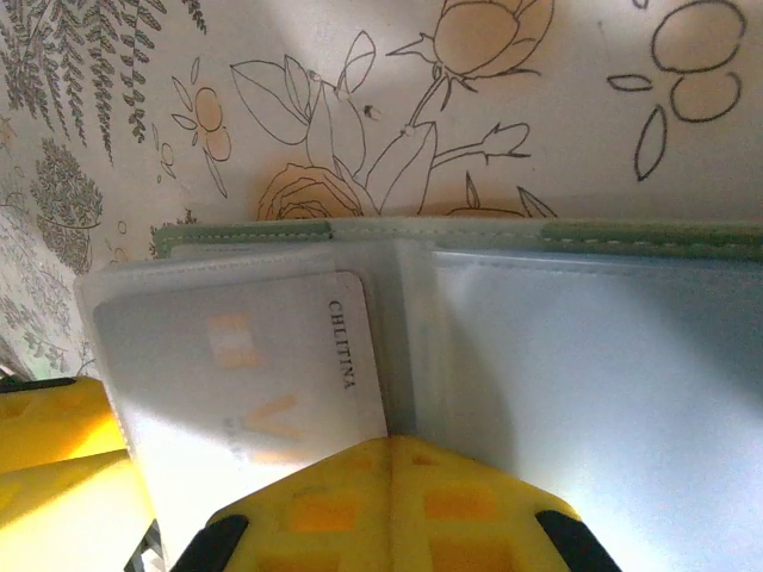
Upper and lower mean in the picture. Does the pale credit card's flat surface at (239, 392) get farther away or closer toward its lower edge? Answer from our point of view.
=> farther away
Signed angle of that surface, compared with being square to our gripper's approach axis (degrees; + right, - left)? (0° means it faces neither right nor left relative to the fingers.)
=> -6
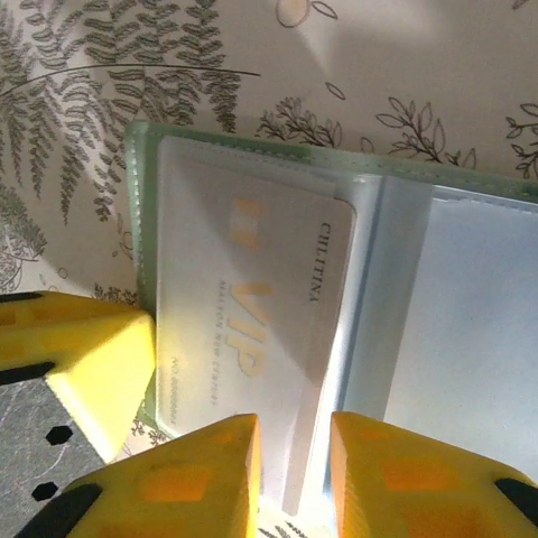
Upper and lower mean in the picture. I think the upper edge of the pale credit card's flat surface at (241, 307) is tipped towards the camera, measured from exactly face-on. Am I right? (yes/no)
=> yes
